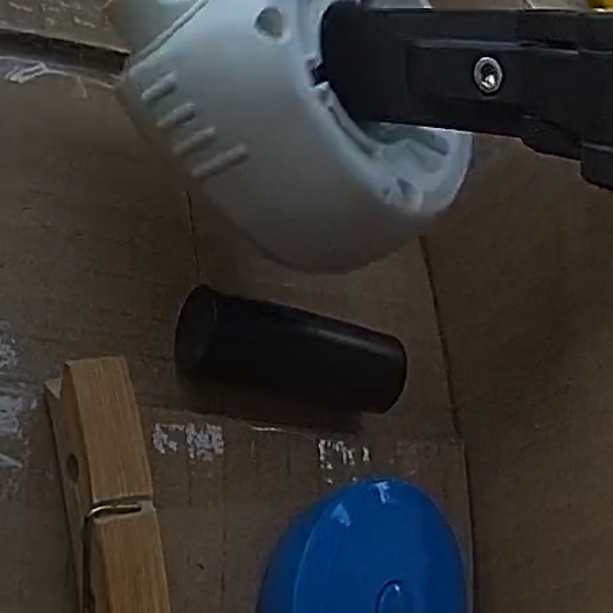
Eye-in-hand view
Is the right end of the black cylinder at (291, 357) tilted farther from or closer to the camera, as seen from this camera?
farther
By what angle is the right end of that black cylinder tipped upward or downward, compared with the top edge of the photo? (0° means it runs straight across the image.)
14° down
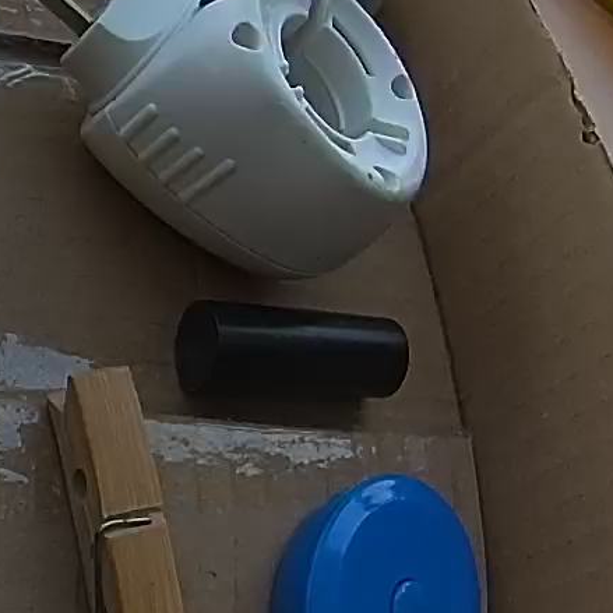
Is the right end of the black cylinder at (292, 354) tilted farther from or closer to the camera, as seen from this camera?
farther
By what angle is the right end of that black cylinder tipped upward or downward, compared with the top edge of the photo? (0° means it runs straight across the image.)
4° down
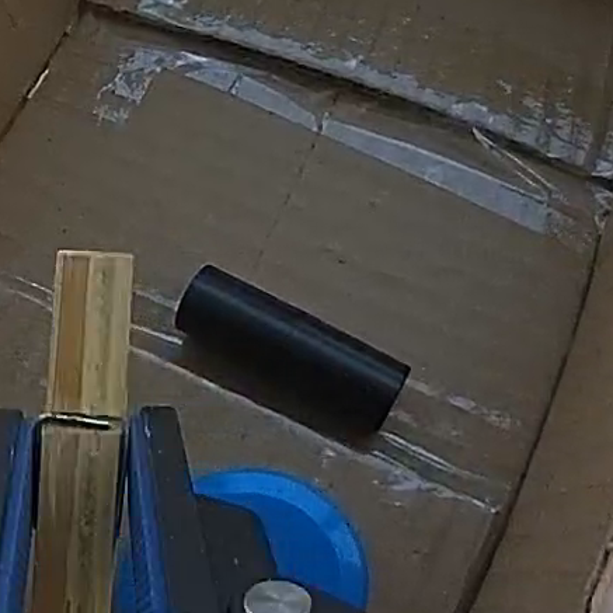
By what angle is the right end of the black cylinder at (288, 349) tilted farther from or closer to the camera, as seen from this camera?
4° closer
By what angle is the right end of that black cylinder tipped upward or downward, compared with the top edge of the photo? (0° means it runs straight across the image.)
29° down
